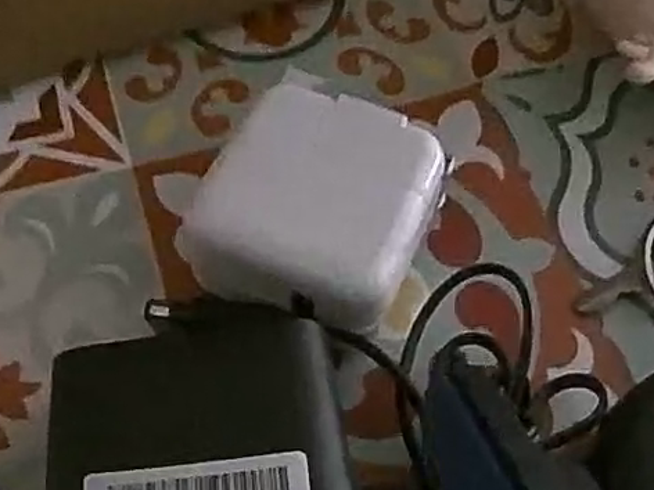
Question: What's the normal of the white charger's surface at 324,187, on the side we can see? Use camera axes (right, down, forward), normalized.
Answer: (0.04, -0.50, -0.87)

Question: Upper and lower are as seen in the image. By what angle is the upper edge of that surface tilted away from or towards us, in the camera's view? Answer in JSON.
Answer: {"direction": "away", "degrees": 34}

